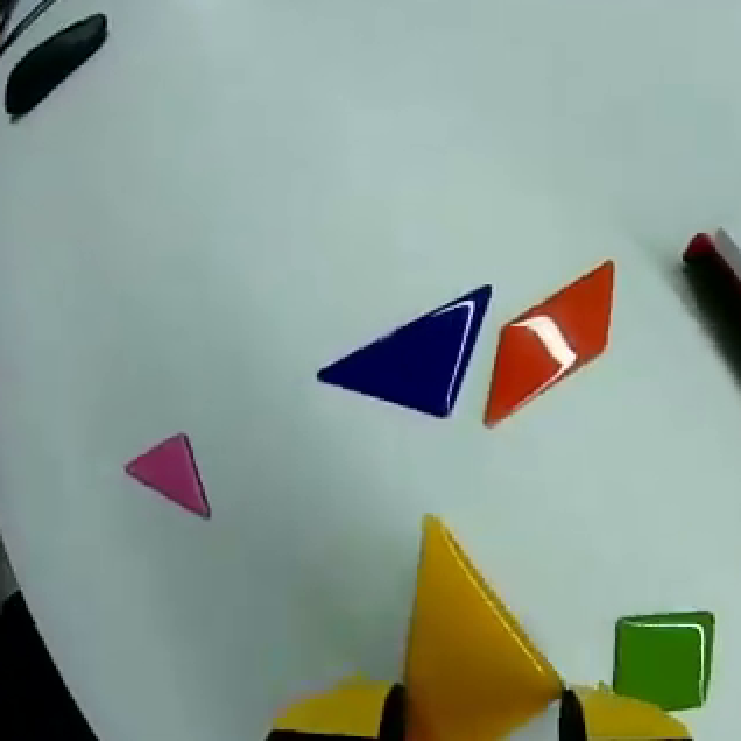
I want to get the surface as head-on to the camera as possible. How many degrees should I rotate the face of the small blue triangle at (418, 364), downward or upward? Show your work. Normal (right, down, forward): (-0.23, -0.27, -0.94)
Result: turn it down by 16°
